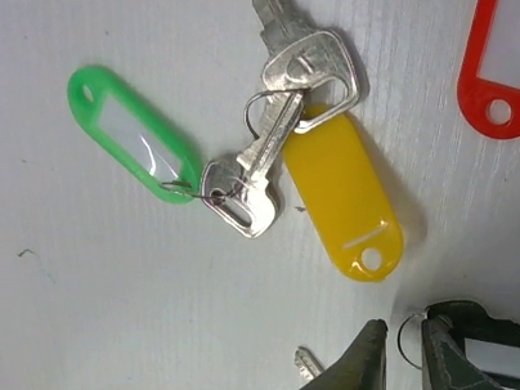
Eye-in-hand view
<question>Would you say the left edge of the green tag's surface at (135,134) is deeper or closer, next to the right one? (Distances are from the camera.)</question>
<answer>deeper</answer>
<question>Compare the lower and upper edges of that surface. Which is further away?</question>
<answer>lower</answer>
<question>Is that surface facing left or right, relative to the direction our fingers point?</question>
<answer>left</answer>
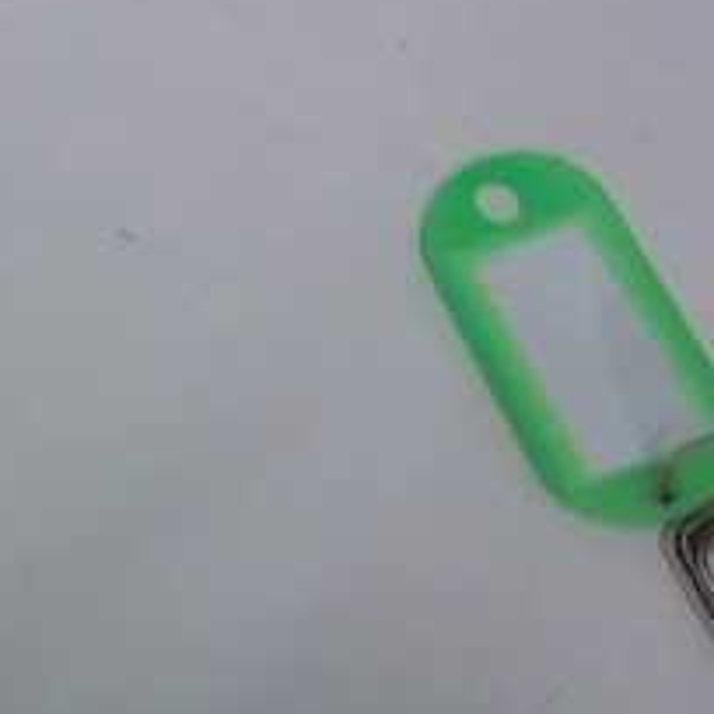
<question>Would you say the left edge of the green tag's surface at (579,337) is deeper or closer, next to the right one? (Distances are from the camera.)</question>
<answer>closer</answer>
